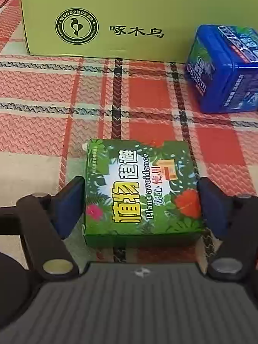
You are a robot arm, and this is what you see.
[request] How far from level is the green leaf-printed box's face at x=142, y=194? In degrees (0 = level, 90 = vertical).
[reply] 4°
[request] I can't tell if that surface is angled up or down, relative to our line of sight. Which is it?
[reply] up
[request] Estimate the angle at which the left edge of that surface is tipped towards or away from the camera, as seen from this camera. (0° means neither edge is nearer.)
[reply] 6° towards
